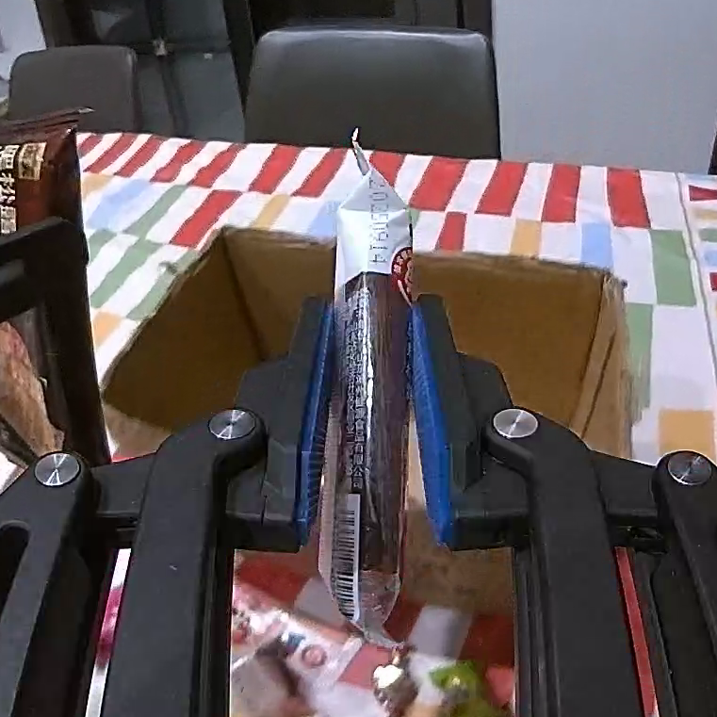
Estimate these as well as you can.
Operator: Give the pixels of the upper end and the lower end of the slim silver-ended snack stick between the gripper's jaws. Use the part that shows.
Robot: (378,131) and (360,636)
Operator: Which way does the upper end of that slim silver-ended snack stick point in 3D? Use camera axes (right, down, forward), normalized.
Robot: x=0.04, y=-0.99, z=0.15
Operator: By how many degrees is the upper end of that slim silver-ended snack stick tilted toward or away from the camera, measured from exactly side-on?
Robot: away by 7°
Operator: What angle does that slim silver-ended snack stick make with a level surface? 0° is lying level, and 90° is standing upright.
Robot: 31°
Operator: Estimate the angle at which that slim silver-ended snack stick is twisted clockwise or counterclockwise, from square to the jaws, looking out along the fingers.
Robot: clockwise by 3°
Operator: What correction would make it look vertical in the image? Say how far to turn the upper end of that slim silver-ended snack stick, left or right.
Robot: turn it left by 2°
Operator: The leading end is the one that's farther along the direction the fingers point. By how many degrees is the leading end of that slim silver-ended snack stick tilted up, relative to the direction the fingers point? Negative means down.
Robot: 47
